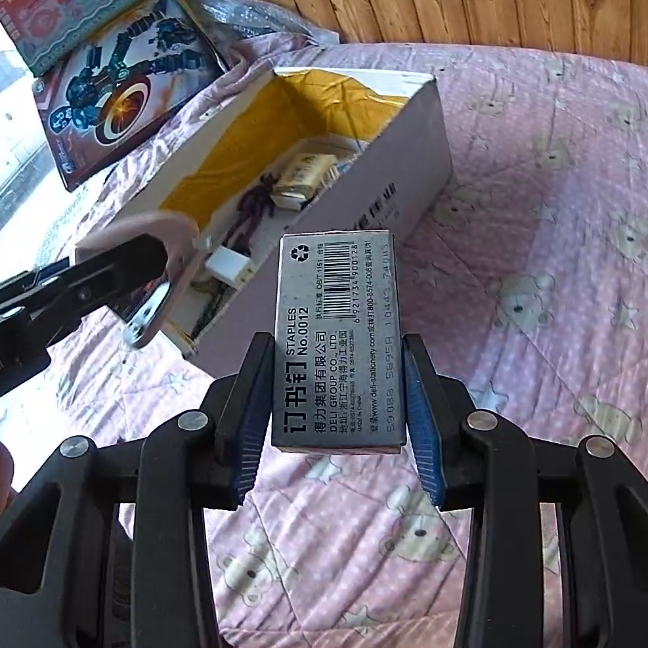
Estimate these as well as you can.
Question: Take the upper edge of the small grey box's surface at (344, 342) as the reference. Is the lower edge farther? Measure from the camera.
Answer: no

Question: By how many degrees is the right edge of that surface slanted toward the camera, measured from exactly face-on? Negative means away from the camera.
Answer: 4

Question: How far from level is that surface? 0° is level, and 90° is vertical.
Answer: 16 deg

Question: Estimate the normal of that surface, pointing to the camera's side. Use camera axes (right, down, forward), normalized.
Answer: (-0.11, -0.36, -0.93)

